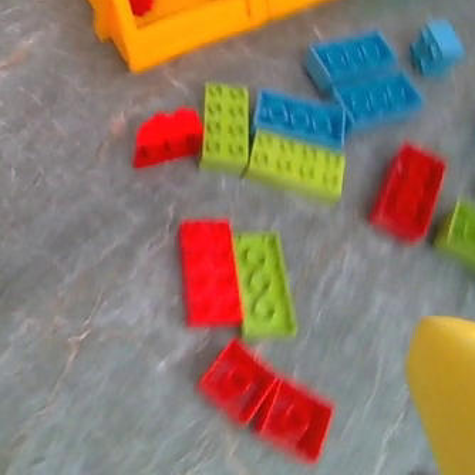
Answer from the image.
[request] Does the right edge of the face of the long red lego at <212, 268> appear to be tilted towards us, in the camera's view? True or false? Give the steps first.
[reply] Normal (right, down, forward): (0.26, -0.35, -0.90)
Result: False
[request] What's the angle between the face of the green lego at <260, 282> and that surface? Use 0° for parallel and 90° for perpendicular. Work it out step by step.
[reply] Normal (right, down, forward): (0.26, -0.33, -0.91)
Other normal: (0.26, -0.35, -0.90)
Result: 1 deg
